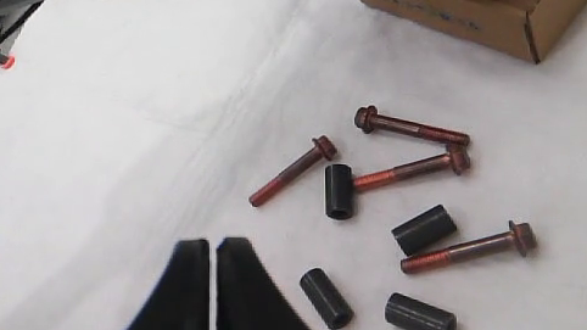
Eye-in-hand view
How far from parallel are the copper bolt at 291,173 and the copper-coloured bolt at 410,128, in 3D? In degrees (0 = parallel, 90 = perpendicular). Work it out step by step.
Ends: right 331,142; left 251,204
Axis, left to right (right, down, forward): (0.77, -0.60, -0.20)
Other ends: right 469,142; left 355,116
Other axis, left to right: (0.79, 0.25, -0.57)
Result: 56°
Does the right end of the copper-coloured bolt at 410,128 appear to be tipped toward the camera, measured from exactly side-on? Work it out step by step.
Ends: right 469,142; left 355,116
Axis, left to right (right, down, forward): (0.79, 0.25, -0.57)
Result: Yes
